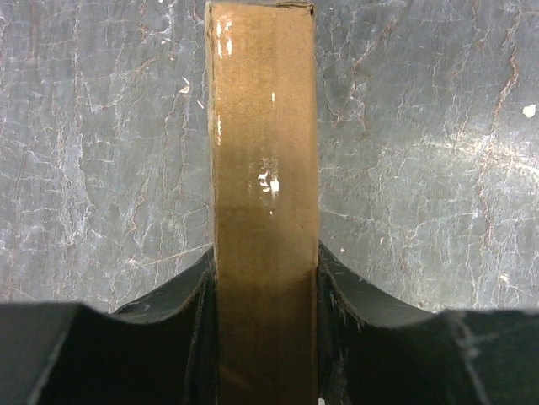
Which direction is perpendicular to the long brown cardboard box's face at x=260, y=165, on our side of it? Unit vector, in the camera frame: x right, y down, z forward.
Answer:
x=0.06, y=0.07, z=-1.00
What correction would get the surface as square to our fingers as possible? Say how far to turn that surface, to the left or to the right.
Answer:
Turn it left by 6°
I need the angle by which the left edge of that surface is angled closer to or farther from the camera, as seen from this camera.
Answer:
Closer by 2°
